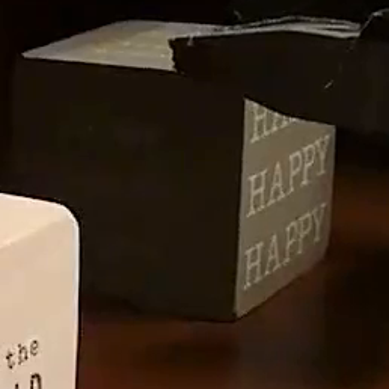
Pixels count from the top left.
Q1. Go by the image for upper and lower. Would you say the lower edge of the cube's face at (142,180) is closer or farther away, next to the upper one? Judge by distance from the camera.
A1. Farther away

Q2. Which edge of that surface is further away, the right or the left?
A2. The left edge

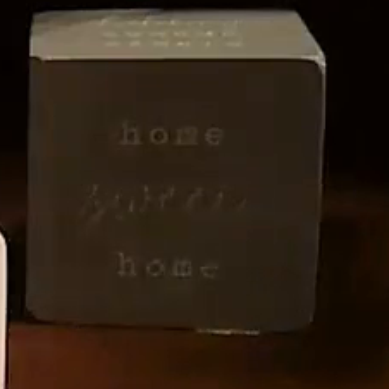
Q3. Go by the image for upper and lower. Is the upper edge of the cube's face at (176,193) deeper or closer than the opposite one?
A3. Closer

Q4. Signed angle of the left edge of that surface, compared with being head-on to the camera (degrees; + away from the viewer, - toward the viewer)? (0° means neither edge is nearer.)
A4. -4

